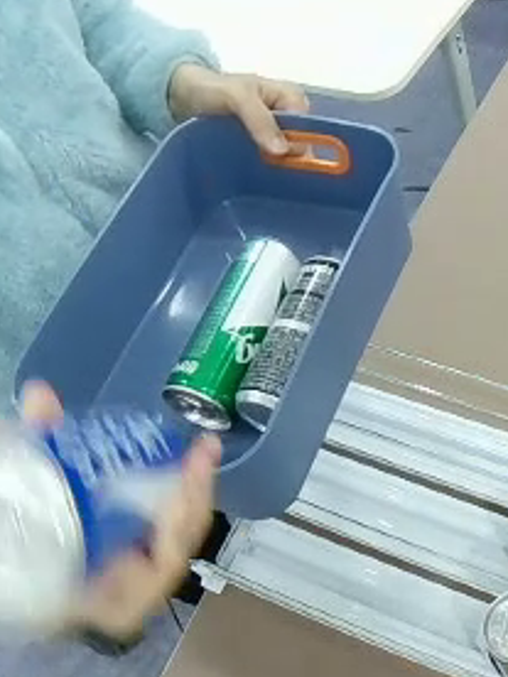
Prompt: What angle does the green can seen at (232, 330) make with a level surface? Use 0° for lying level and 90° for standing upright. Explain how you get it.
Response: Ends: lower (187, 419); upper (279, 243)
Axis, upper to lower (right, down, forward): x=-0.42, y=0.83, z=-0.38
Up: x=-0.34, y=-0.56, z=-0.76
Result: 2 degrees.

